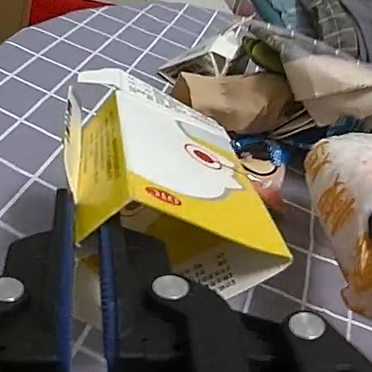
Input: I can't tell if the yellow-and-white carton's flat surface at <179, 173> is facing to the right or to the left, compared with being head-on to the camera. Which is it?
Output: to the right
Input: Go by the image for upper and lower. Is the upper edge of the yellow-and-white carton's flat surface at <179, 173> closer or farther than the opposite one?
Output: farther
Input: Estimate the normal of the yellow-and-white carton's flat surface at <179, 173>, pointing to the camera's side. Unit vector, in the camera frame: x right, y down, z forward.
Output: (0.51, -0.75, -0.43)
